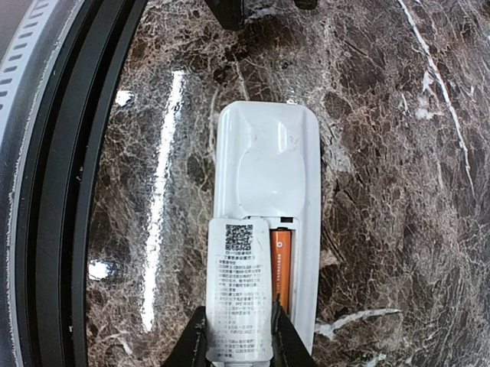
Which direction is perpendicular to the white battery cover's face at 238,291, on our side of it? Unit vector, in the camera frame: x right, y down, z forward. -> (0.07, -0.51, -0.86)
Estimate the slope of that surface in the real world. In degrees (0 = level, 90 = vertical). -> 23 degrees
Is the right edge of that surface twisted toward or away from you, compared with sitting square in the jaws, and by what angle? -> away by 3 degrees
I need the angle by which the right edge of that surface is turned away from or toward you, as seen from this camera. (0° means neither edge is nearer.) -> away by 3 degrees
